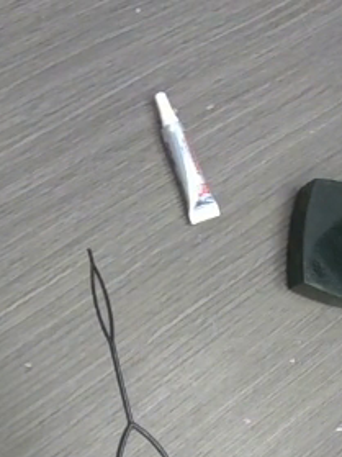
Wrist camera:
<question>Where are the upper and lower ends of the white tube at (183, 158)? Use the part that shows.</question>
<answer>(158, 93) and (206, 221)</answer>
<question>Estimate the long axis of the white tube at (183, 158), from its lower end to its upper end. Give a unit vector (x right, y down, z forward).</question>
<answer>x=-0.36, y=-0.93, z=0.11</answer>
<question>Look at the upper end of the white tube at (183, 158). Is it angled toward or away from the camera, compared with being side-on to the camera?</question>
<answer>Away</answer>
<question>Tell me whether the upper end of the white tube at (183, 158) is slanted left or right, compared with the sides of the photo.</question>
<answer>Left</answer>
